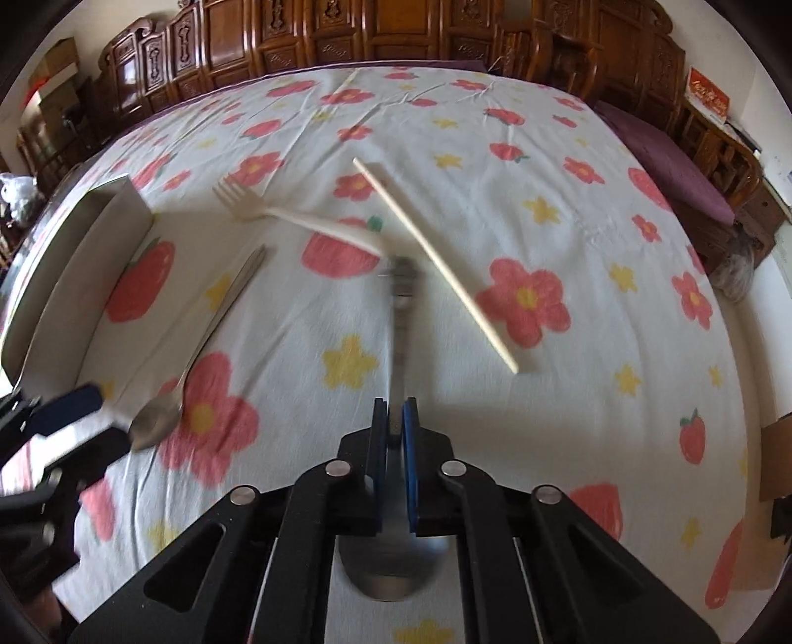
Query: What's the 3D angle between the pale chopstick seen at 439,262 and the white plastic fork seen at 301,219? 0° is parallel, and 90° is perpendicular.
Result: 35 deg.
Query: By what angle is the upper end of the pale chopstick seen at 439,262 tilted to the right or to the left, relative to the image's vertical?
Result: 37 deg to the left.
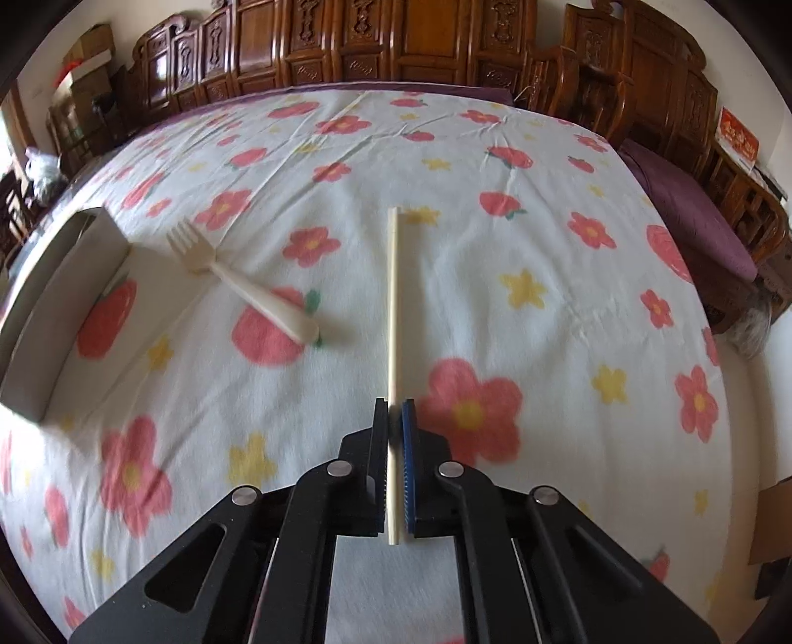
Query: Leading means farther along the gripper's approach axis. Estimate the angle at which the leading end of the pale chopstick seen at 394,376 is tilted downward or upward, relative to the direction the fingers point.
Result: 44 deg upward.
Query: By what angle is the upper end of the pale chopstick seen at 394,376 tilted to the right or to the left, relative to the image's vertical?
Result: 0 deg.
